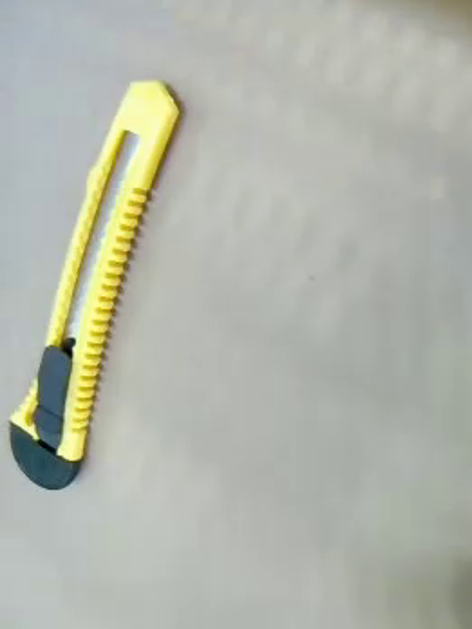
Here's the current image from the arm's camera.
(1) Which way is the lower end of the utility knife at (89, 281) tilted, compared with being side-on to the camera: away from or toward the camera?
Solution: Away from the camera
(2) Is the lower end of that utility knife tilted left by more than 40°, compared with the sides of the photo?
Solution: No
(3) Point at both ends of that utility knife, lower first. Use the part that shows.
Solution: (44, 488) and (166, 83)
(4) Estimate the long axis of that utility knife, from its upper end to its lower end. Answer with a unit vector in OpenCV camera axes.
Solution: x=-0.34, y=0.91, z=0.23
